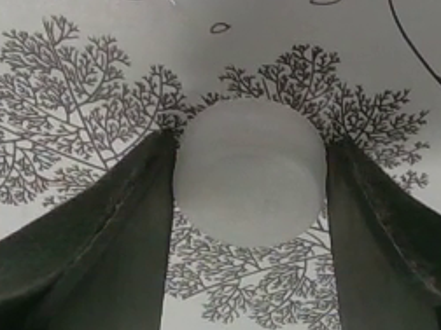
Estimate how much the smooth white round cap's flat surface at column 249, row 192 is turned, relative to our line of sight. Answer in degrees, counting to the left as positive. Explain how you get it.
Normal (right, down, forward): [-0.04, 0.63, -0.78]
Result: 1
